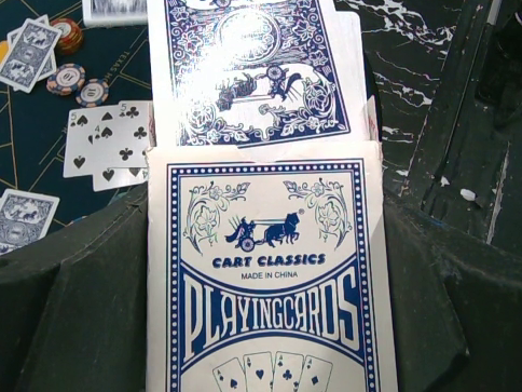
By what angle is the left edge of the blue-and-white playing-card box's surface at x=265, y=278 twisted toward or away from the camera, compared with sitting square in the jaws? 1 degree toward.
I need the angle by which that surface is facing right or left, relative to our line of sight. 0 degrees.
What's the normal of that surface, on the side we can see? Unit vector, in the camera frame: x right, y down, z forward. (-0.01, -0.11, -0.99)
